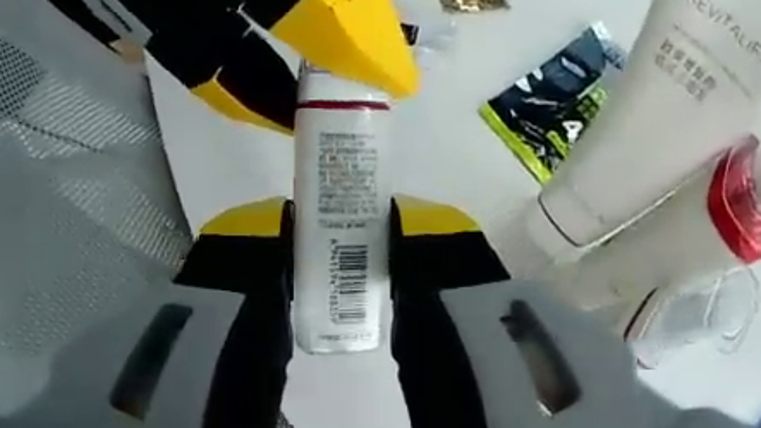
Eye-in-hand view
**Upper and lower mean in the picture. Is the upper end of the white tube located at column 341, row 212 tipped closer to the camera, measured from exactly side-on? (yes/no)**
Yes.

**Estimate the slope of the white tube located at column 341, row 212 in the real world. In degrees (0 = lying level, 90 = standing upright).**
27 deg.

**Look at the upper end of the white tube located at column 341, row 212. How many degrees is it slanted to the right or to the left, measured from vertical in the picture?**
2 deg to the right.

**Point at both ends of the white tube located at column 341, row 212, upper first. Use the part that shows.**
column 346, row 67 and column 336, row 354

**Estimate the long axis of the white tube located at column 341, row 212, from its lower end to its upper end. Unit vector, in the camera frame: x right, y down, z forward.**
(0.03, -0.99, -0.17)

